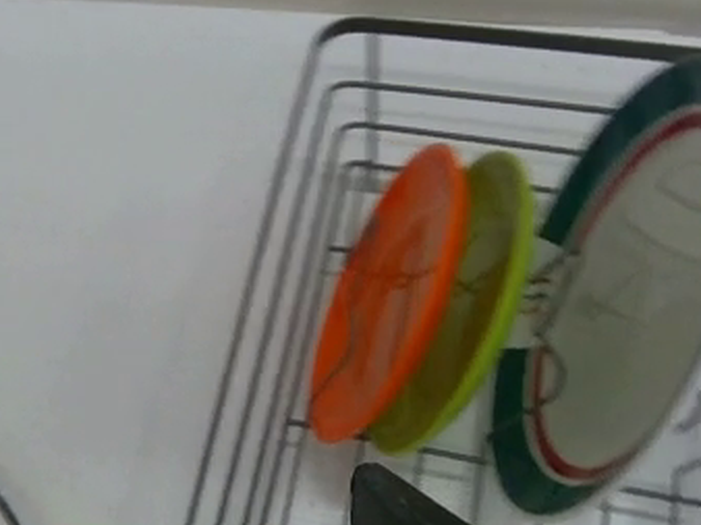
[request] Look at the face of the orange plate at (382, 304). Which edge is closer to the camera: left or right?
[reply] Right
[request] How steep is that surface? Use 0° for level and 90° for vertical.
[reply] 69 deg
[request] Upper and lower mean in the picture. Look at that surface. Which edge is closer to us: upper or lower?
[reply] Lower
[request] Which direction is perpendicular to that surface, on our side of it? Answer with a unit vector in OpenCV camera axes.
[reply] [-0.91, -0.32, -0.26]
